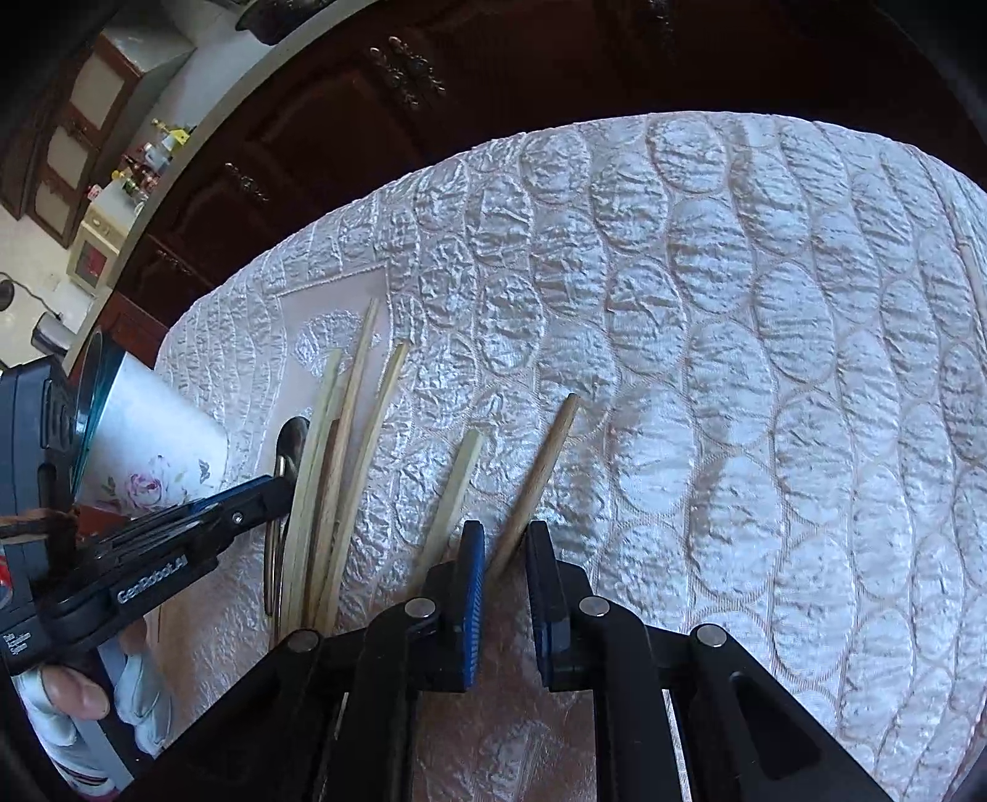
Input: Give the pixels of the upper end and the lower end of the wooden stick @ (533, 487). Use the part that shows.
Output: (575, 393) and (489, 579)
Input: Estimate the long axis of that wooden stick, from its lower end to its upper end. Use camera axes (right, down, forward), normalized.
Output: x=0.43, y=-0.86, z=0.28
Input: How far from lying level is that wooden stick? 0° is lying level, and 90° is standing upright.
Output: 0 degrees
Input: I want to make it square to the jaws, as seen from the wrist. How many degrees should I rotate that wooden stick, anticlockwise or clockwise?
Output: turn it 28 degrees anticlockwise
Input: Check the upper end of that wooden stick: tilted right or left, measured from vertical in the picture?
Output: right
